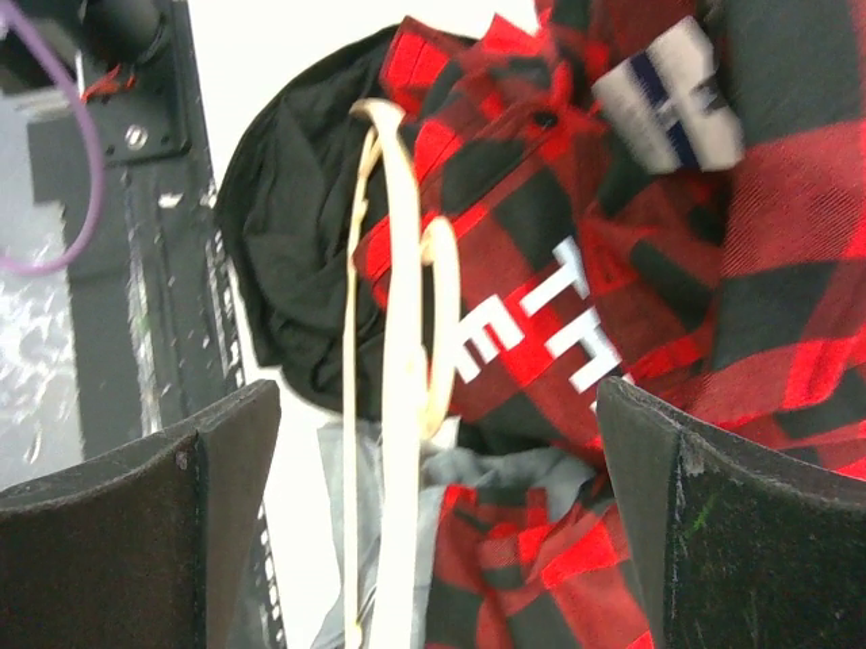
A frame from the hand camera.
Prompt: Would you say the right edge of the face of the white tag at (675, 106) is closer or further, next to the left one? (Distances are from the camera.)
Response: closer

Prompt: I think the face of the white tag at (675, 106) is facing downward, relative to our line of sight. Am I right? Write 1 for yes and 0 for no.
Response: 1

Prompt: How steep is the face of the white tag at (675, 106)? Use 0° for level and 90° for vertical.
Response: 81°

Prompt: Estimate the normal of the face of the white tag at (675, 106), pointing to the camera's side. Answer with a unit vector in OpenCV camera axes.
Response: [-0.84, 0.54, 0.06]

